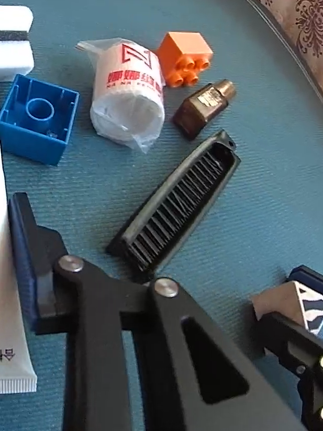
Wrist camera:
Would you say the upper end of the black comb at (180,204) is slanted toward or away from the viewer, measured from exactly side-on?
Away.
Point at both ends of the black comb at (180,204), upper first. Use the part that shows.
(231,136) and (121,266)
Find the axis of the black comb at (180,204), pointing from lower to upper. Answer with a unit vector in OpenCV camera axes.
[0.55, -0.56, 0.63]
